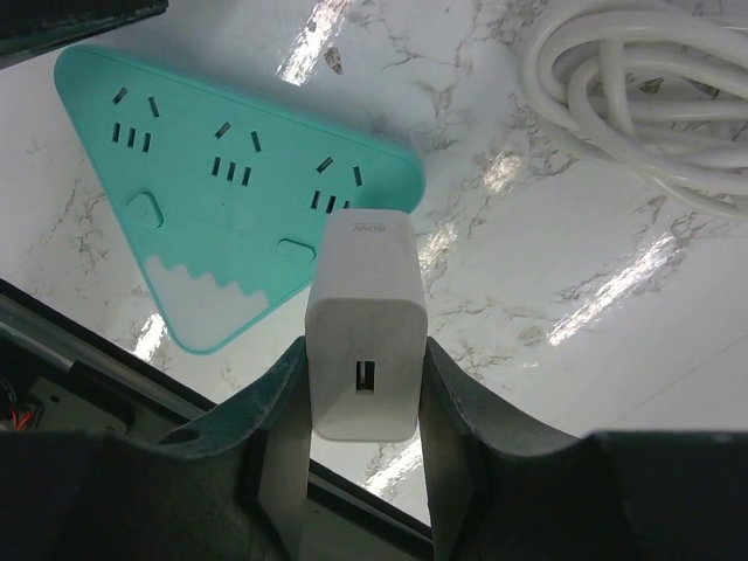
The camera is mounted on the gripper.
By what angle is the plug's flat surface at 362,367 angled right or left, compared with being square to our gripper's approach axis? 2 degrees left.
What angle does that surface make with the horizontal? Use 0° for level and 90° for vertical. 9 degrees.
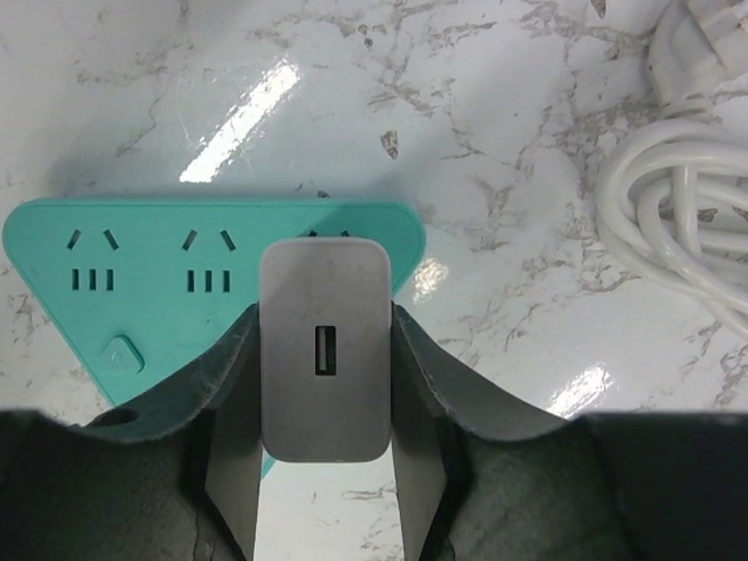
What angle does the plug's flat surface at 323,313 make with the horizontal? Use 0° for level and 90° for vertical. 7 degrees.
